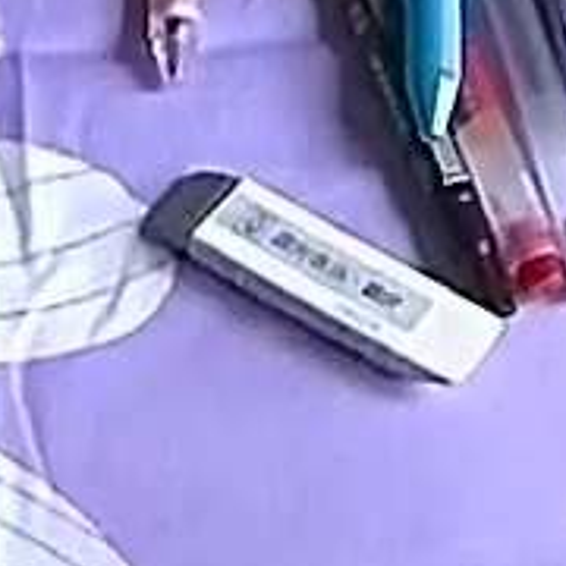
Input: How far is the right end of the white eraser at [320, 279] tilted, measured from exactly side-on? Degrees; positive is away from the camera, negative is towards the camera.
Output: -9
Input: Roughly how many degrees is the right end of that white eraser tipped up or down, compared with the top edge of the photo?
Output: 28 degrees down.
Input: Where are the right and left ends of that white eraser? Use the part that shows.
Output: [483, 361] and [159, 190]
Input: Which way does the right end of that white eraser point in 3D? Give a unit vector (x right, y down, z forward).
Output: (0.84, 0.52, -0.16)
